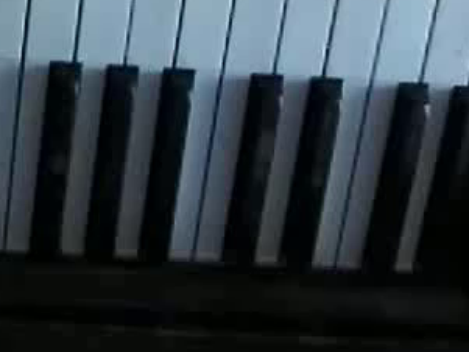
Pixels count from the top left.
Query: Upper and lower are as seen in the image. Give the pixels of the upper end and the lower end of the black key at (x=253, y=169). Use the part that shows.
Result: (x=270, y=74) and (x=236, y=265)
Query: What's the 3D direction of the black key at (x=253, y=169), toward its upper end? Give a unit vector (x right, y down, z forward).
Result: [0.17, -0.94, -0.31]
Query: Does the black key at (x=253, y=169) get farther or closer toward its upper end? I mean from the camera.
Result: Closer.
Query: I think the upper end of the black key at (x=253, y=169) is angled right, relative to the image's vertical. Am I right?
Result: Yes.
